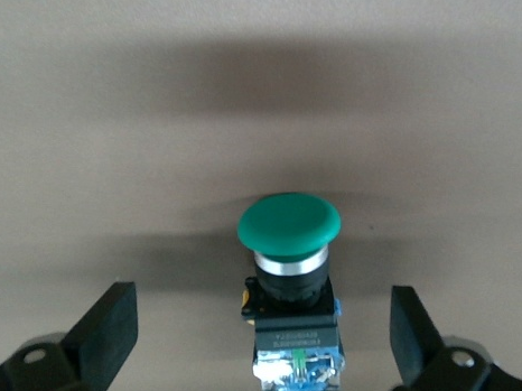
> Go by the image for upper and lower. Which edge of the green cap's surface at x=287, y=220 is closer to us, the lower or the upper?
Lower
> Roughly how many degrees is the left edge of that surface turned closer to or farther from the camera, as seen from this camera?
Farther by 7 degrees
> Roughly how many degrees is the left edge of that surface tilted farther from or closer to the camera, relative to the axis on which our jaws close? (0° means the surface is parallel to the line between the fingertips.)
Farther by 3 degrees
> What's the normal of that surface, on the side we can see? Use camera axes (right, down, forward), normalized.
[-0.10, -0.83, -0.54]
